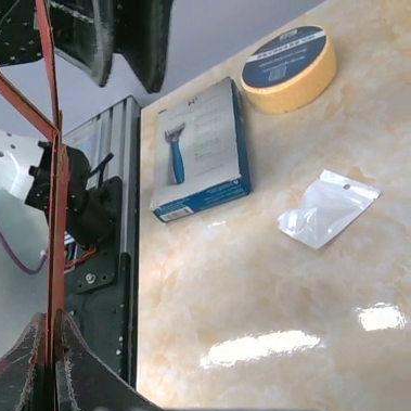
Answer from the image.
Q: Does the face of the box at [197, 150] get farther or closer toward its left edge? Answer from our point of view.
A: Farther
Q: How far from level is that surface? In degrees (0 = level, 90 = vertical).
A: 1 degree
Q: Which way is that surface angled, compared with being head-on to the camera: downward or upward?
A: Up
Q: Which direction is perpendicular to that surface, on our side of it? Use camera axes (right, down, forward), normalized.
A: x=-0.44, y=-0.58, z=-0.68
